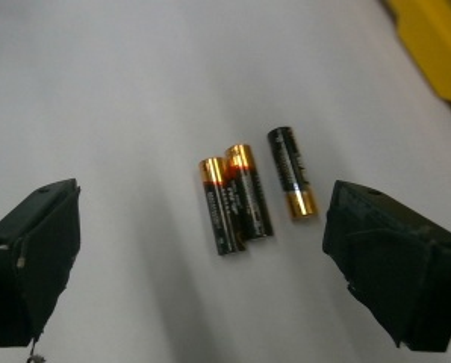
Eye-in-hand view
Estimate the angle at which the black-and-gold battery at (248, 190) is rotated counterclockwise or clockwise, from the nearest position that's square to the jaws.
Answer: counterclockwise by 15 degrees
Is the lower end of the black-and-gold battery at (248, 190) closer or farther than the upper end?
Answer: closer
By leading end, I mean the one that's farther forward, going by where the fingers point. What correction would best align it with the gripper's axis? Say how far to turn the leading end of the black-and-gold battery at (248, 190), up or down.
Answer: turn it down by 55 degrees
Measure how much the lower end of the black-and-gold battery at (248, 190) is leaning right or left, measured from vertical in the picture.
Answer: right by 16 degrees
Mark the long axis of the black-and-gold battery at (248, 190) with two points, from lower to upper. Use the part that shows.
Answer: (262, 237) and (235, 145)
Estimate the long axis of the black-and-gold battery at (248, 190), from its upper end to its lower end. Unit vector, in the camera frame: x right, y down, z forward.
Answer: (0.25, 0.93, -0.25)
